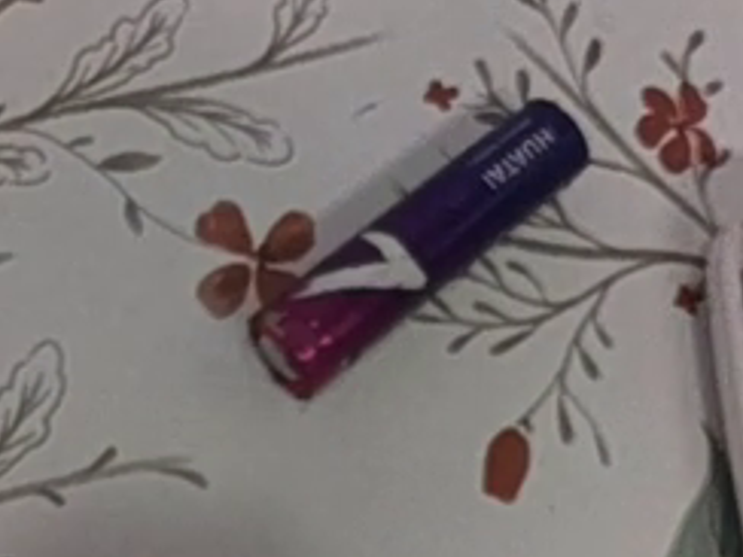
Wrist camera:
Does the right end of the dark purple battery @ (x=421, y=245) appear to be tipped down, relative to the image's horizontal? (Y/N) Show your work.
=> Ends: right (x=572, y=122); left (x=271, y=370)
Result: N
